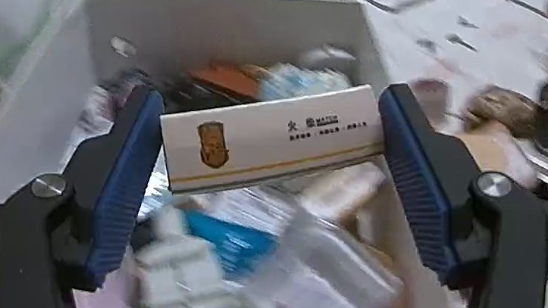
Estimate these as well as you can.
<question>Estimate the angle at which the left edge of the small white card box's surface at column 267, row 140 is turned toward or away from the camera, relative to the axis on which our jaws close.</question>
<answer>8 deg toward the camera</answer>
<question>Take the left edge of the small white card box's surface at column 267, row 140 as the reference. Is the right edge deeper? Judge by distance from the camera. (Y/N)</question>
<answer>Y</answer>
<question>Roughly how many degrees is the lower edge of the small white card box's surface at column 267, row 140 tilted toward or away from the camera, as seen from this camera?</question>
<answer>6 deg toward the camera</answer>
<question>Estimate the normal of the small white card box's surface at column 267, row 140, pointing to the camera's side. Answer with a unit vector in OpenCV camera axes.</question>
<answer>[0.16, -0.08, -0.98]</answer>
